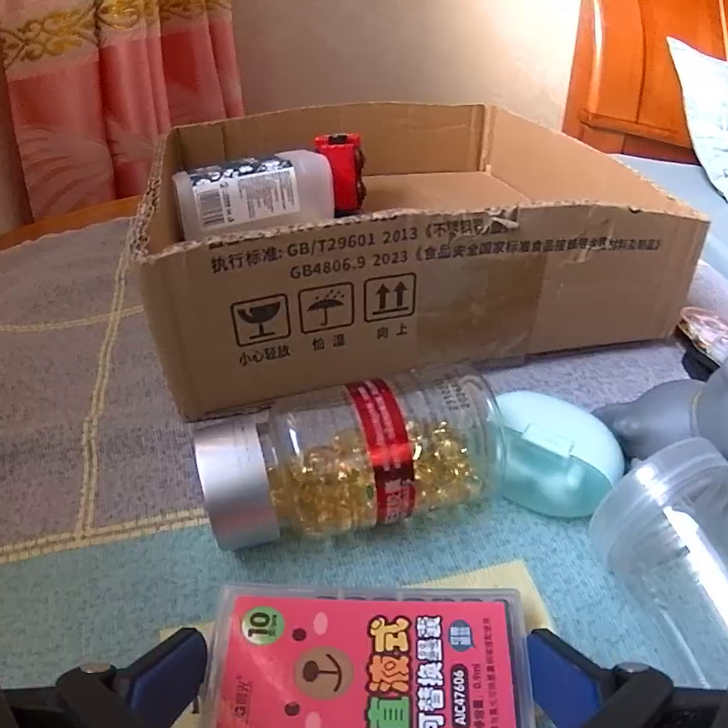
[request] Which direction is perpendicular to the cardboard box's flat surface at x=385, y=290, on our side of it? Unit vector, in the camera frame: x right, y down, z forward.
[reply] (0.28, 0.59, -0.76)
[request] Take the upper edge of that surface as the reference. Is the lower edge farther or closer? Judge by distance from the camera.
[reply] Farther.
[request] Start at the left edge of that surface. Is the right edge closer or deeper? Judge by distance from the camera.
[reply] Deeper.
